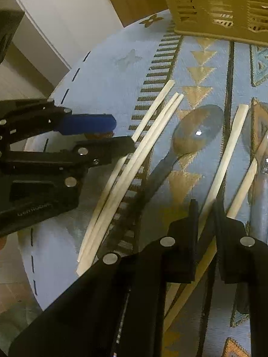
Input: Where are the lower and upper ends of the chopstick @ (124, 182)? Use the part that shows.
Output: (81, 275) and (181, 93)
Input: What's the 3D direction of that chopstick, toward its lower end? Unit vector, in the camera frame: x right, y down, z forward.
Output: x=-0.51, y=0.86, z=0.09
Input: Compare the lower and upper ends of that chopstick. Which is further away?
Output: Lower
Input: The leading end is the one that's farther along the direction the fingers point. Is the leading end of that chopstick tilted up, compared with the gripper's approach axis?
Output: Yes
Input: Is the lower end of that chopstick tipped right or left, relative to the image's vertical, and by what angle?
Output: Left by 29°
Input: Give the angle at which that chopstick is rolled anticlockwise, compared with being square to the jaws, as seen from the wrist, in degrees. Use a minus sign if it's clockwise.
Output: -32
